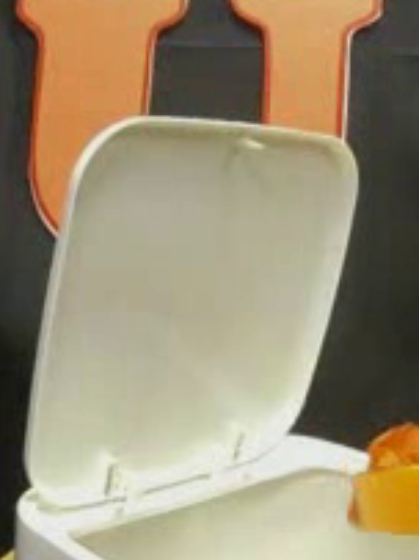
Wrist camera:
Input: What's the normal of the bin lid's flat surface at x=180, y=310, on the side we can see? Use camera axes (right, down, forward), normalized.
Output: (0.73, 0.29, -0.62)
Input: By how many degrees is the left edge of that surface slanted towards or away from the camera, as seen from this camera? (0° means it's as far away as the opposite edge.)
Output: 49 degrees towards the camera
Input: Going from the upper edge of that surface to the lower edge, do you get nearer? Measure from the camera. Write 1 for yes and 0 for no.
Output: 0
